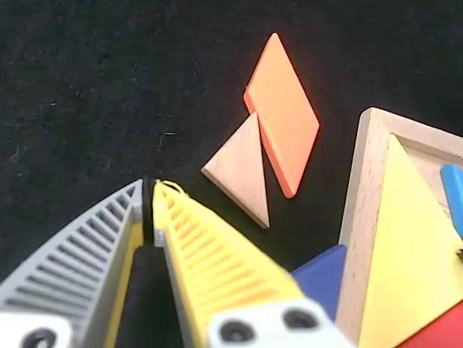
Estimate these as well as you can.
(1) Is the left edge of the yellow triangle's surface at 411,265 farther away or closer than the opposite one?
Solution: Closer.
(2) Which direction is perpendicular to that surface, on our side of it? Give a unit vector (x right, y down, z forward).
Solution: x=0.28, y=-0.22, z=-0.94
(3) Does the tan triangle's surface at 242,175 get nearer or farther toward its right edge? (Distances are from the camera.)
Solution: Farther.
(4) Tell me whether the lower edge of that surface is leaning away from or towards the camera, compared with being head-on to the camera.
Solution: Towards the camera.
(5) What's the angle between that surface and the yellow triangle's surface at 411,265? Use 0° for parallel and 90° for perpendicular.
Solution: 5 degrees.
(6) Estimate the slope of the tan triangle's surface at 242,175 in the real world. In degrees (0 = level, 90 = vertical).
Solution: 6 degrees.
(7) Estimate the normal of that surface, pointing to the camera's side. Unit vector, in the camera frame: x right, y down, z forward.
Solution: x=0.34, y=-0.15, z=-0.93
